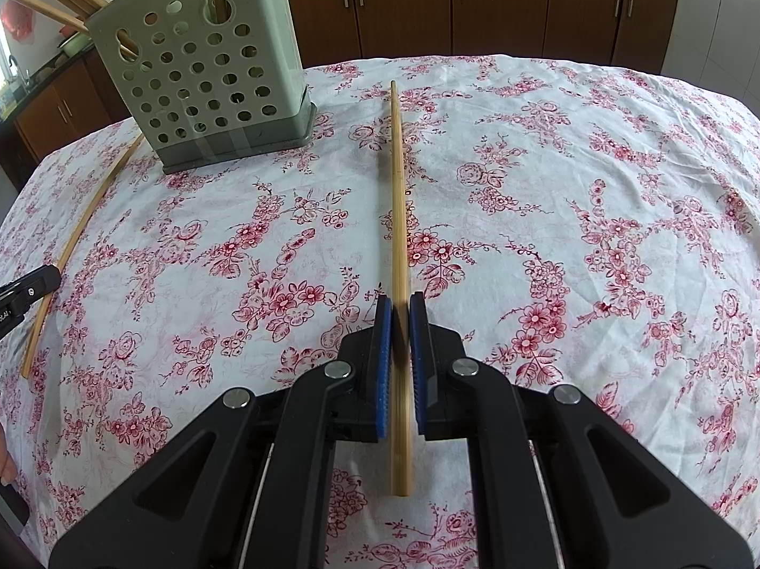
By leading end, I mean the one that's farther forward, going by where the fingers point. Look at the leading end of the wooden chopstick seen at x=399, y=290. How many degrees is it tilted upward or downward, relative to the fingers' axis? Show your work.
Ends: upper x=396, y=81; lower x=403, y=496
Axis, lower to upper (right, down, forward): (0.02, -0.87, 0.49)
Fingers: (0.06, -0.43, 0.90)
Result: 35 degrees upward
